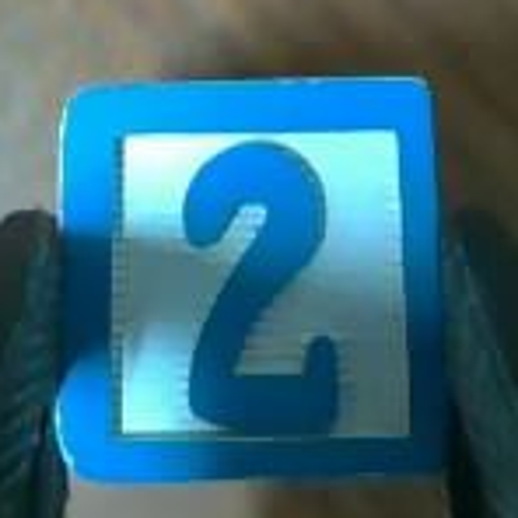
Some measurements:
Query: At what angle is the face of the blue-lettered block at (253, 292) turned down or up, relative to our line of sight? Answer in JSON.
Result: {"direction": "down", "degrees": 5}
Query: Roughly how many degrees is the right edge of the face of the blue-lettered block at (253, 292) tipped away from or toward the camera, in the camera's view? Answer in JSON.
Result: {"direction": "away", "degrees": 2}
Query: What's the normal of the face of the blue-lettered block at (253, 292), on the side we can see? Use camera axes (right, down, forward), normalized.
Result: [0.03, 0.06, -1.00]
